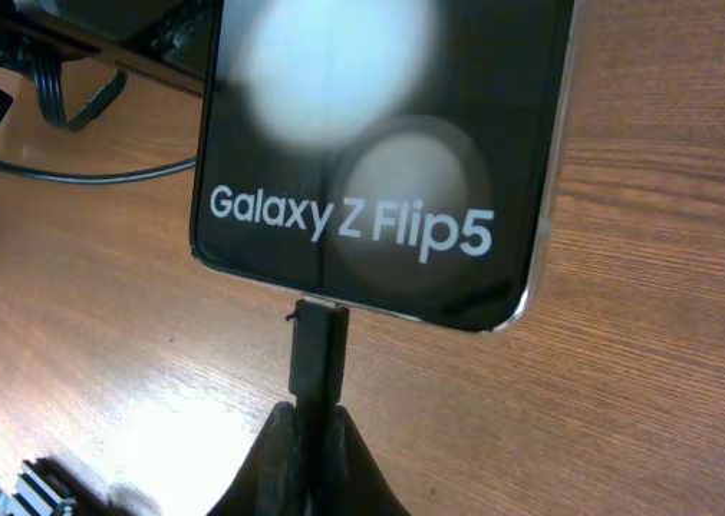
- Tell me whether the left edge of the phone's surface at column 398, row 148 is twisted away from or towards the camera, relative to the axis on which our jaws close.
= Away from the camera.
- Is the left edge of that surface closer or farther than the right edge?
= Farther.
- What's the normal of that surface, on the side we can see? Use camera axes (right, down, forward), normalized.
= [-0.37, -0.03, -0.93]
